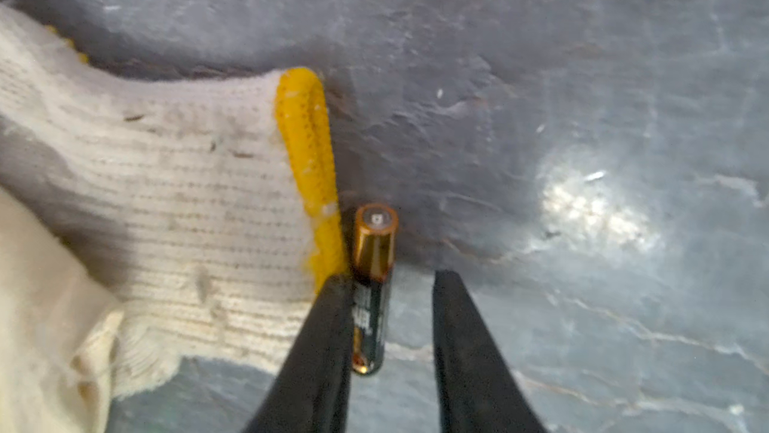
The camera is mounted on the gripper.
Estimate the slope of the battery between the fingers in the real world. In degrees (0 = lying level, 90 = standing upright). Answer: 5°
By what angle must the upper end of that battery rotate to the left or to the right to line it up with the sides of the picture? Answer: turn it 4° left
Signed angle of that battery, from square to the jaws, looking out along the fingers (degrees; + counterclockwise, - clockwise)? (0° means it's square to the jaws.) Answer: -4
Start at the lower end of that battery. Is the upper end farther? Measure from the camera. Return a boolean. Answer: false
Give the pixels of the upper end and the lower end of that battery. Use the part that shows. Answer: (379, 203) and (366, 375)
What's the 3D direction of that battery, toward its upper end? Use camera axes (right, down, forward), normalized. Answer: x=0.07, y=-0.84, z=-0.54
